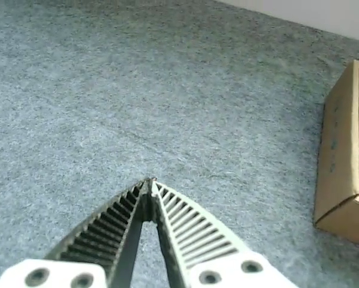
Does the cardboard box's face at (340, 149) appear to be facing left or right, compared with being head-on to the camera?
Left.
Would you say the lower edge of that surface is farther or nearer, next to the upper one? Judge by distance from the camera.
Nearer.
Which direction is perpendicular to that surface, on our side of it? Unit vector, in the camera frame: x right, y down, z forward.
[-0.93, -0.35, 0.15]
